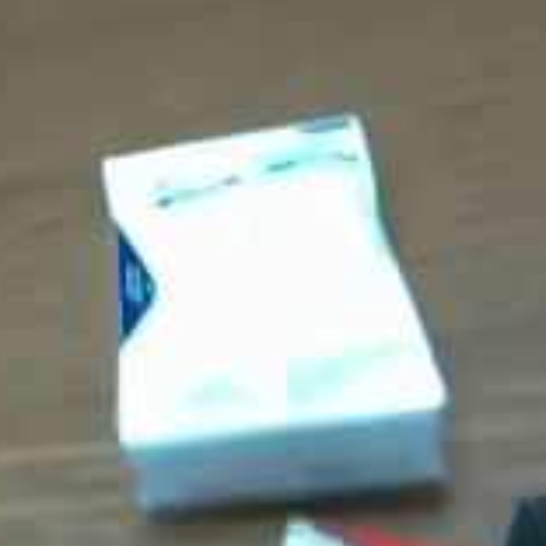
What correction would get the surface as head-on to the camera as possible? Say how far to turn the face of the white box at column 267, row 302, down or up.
turn it 41 deg down
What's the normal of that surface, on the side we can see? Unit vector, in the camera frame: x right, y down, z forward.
(-0.15, -0.66, -0.74)
